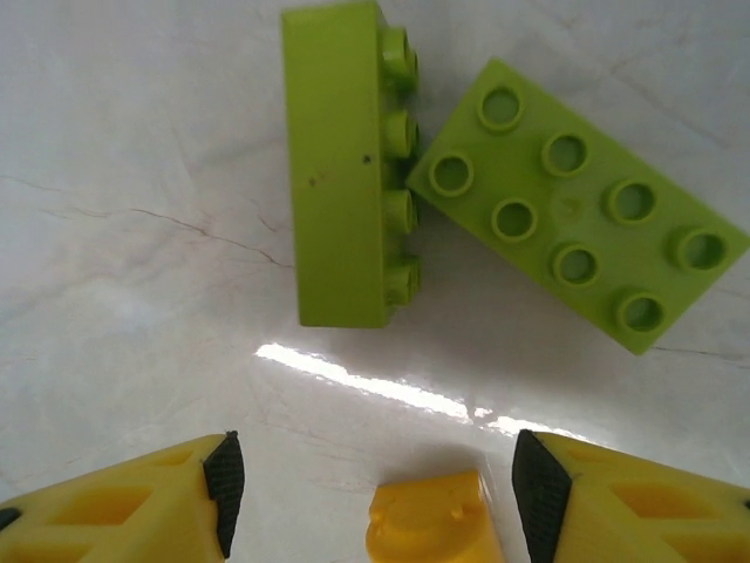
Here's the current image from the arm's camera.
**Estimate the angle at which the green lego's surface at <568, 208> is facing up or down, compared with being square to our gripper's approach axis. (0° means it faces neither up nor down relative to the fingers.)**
15° up

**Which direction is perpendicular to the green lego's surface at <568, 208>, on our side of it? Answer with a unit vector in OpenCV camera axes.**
x=-0.21, y=0.19, z=-0.96

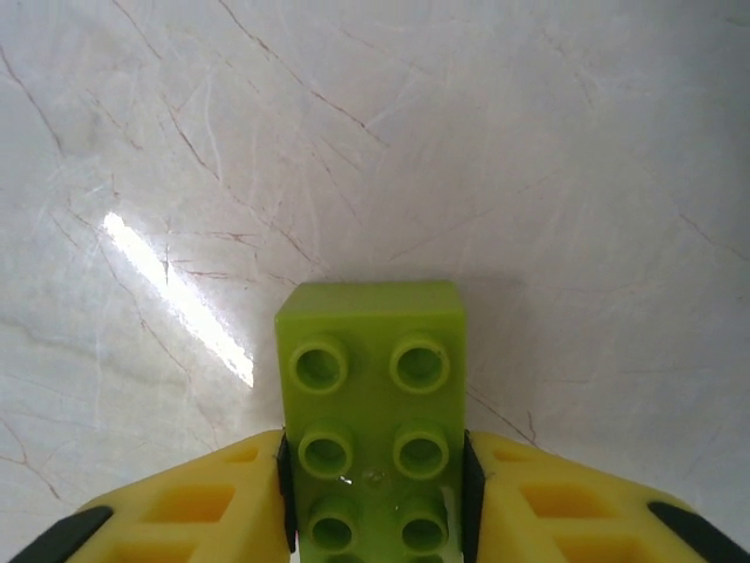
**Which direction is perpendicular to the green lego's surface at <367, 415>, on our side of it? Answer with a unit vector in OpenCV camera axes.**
x=-0.03, y=0.24, z=-0.97

